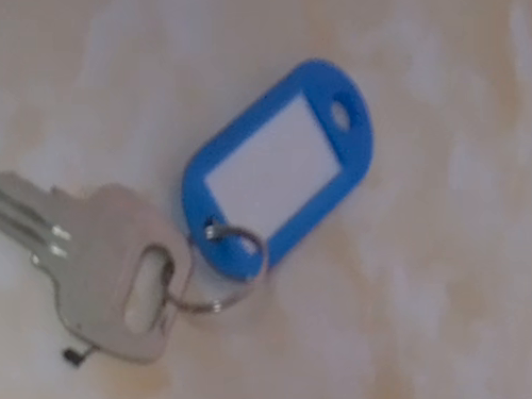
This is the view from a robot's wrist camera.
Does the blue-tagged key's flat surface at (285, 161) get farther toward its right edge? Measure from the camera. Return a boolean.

True

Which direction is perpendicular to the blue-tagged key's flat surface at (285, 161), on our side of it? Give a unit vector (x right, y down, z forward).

x=0.57, y=-0.42, z=-0.71

